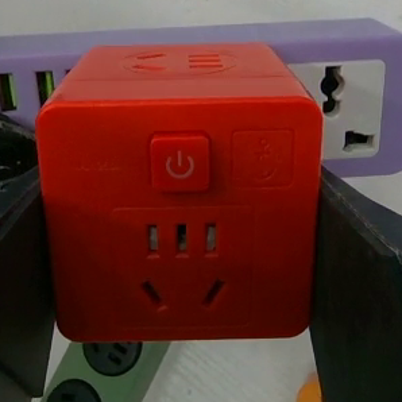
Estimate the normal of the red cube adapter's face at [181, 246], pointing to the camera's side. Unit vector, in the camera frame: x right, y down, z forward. (0.04, 0.39, -0.92)
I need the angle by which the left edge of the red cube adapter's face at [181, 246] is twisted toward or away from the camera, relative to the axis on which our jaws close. 1° toward the camera
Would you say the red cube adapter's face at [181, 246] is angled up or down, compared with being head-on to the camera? Down
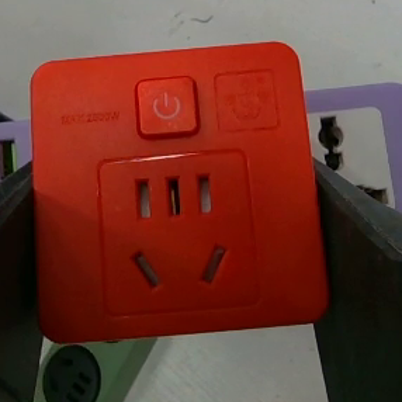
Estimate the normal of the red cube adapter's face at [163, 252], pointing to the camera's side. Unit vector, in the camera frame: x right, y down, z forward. (0.02, -0.02, -1.00)
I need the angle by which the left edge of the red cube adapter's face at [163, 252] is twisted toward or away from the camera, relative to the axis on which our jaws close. 0°
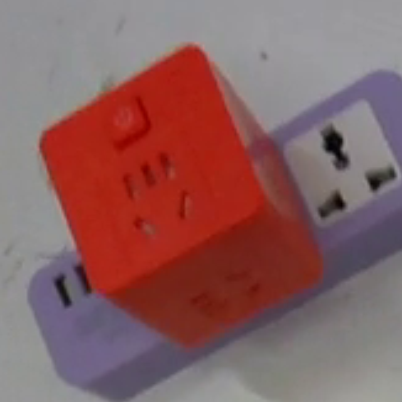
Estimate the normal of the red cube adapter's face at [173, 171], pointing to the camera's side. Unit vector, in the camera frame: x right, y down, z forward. (-0.40, -0.38, -0.83)
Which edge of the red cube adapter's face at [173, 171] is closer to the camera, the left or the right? The right edge
